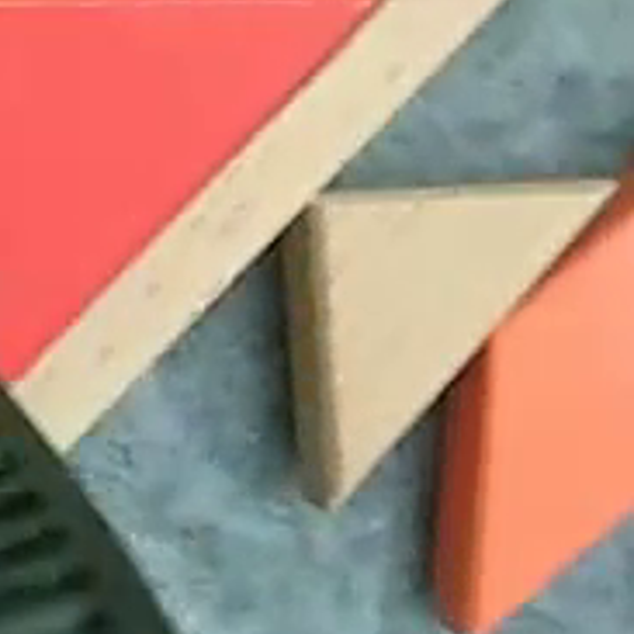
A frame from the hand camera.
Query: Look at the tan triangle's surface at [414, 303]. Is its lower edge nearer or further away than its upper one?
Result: further away
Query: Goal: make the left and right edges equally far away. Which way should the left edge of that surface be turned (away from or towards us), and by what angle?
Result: turn it away from us by 30°
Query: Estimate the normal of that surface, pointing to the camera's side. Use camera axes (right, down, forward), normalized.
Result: [0.44, 0.18, -0.88]
